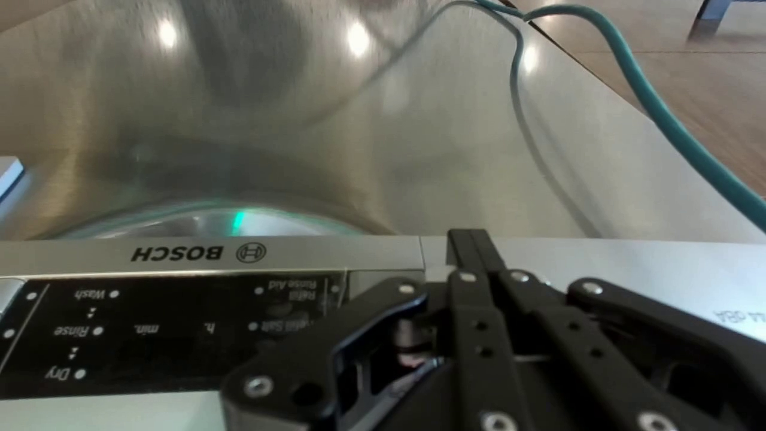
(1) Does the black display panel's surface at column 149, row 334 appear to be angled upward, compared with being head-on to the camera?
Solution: Yes.
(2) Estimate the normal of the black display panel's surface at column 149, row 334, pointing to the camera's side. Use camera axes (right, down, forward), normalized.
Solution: x=0.05, y=-0.70, z=-0.72
